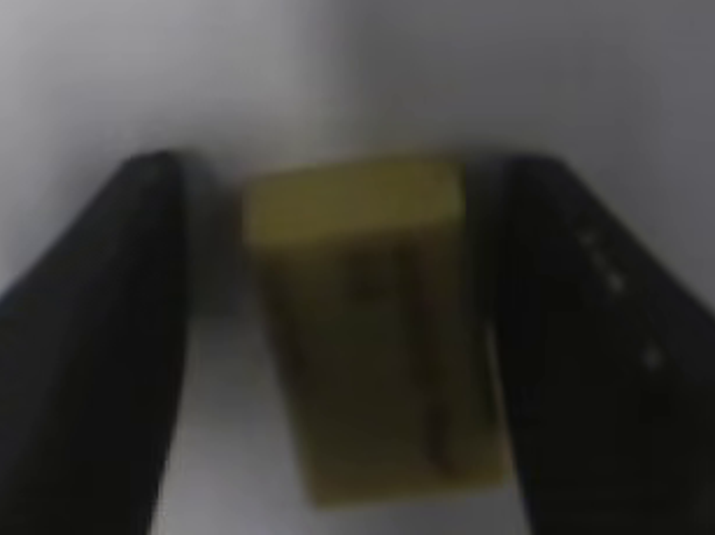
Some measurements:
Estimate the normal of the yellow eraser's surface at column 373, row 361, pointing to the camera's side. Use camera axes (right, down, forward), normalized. x=0.04, y=0.57, z=-0.82
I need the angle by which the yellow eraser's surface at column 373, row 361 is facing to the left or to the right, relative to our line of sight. To the right by 4 deg
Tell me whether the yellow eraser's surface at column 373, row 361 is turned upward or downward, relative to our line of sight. Downward
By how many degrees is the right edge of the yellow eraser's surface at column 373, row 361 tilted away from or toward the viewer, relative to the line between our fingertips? Away from the viewer by 1 deg
